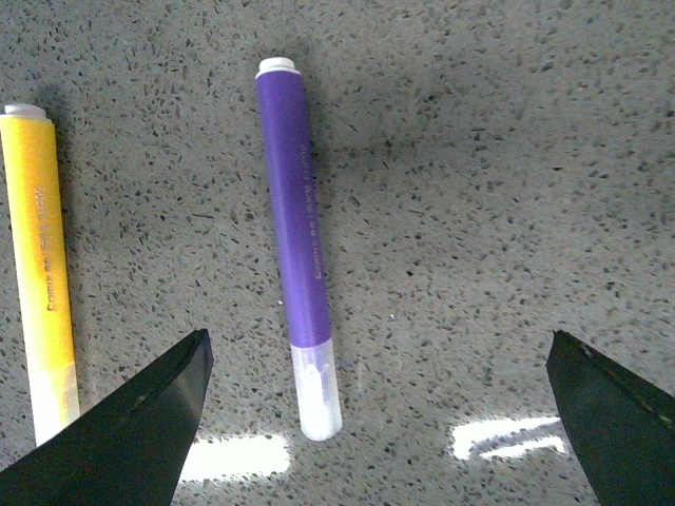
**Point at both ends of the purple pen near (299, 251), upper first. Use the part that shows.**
(276, 57) and (323, 440)

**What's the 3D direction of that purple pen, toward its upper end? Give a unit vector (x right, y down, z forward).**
[-0.11, -0.99, -0.09]

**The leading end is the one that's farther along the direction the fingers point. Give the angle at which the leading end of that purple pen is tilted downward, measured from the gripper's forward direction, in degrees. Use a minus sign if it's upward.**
-66

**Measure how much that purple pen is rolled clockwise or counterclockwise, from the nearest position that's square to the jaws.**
9° CCW

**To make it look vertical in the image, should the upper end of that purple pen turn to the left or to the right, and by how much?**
turn it 7° right

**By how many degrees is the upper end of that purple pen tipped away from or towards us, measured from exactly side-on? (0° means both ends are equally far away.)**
5° towards

